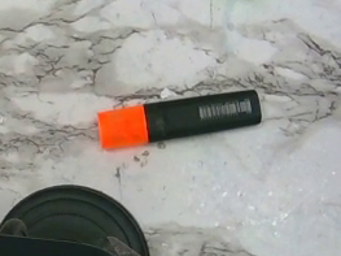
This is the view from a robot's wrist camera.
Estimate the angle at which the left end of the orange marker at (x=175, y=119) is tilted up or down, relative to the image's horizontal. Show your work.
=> Ends: left (x=99, y=131); right (x=260, y=106)
Result: Down by 9°
